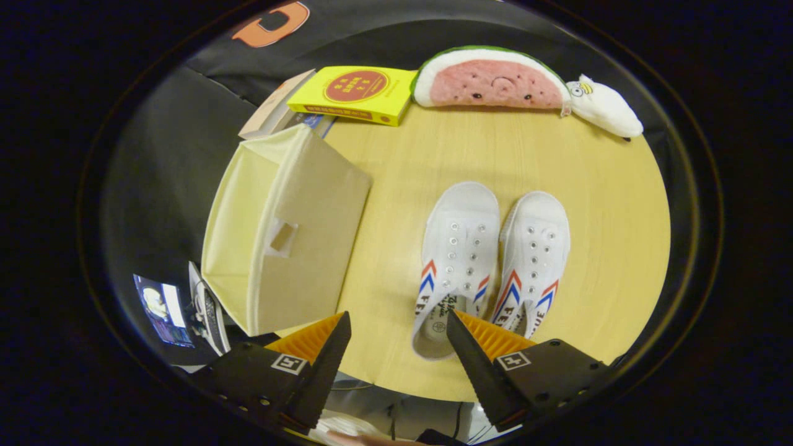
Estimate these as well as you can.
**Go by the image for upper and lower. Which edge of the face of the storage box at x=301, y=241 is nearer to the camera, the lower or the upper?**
The upper edge.

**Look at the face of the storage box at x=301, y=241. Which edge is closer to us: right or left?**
The left edge.

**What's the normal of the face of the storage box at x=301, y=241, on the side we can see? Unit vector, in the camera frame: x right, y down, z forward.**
x=0.90, y=0.19, z=-0.39

